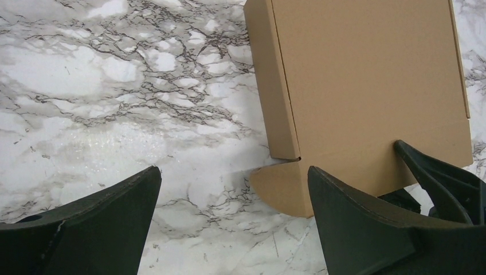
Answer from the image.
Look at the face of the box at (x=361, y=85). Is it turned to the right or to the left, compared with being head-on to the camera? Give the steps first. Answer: Normal (right, down, forward): (0.30, -0.04, -0.95)
Result: to the right
